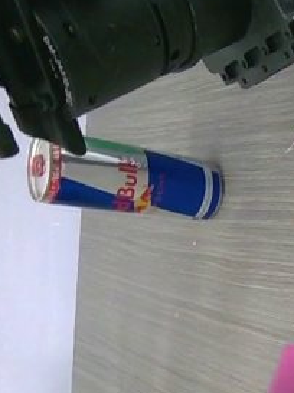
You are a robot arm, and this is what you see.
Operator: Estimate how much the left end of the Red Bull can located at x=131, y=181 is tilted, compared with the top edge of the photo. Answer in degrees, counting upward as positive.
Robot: 4
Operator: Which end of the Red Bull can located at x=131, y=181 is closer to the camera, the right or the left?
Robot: left
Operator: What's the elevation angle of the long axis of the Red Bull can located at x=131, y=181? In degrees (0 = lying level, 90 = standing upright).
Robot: 85 degrees
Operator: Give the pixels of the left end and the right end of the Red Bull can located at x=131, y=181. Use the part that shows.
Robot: x=28, y=173 and x=223, y=189
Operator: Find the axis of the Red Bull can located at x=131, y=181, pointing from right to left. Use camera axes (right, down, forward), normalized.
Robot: x=-0.93, y=-0.03, z=-0.37
